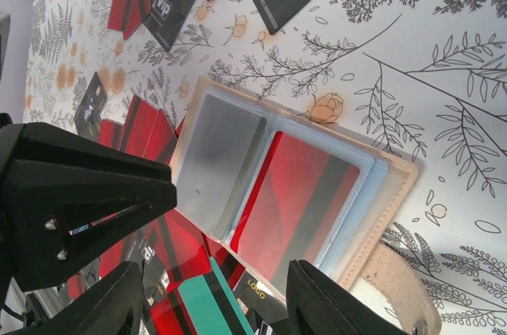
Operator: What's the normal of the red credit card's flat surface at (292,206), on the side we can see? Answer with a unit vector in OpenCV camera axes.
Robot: (-0.58, -0.02, -0.81)
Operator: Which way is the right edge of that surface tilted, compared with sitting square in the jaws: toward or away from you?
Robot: Toward me.
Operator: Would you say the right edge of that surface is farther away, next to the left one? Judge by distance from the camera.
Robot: No.
